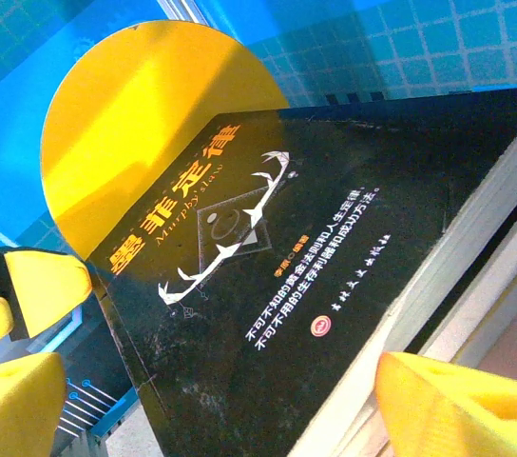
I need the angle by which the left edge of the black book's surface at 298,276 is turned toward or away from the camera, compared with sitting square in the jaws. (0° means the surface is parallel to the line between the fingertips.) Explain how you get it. Normal (right, down, forward): x=-0.58, y=-0.59, z=-0.56
Line between the fingertips: x=0.99, y=-0.01, z=0.11
Result: Away from the camera by 39°.
